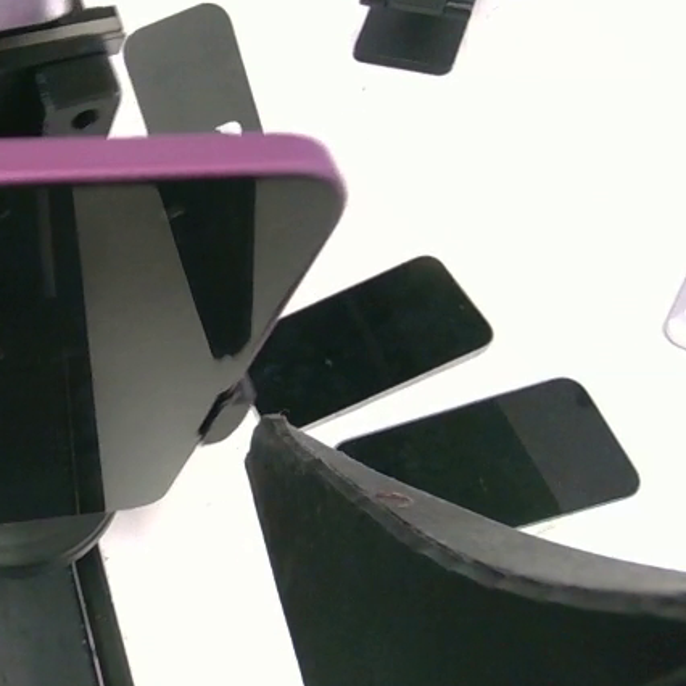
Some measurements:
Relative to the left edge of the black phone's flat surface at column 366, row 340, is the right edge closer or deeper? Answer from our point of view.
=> Deeper.
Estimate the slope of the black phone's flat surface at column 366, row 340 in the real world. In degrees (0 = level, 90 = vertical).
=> 2 degrees.
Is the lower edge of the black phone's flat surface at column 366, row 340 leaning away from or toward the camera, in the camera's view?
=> Toward.
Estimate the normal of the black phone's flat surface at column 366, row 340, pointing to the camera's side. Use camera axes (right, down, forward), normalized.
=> x=0.11, y=-0.44, z=-0.89
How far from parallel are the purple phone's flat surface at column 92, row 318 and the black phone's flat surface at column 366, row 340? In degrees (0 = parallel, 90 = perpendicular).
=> 86 degrees.
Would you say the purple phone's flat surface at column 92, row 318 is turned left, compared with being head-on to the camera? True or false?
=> False.
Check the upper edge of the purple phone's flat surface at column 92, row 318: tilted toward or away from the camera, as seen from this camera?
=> Toward.
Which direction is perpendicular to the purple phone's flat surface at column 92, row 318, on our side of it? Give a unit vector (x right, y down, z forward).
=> x=0.34, y=0.83, z=-0.45
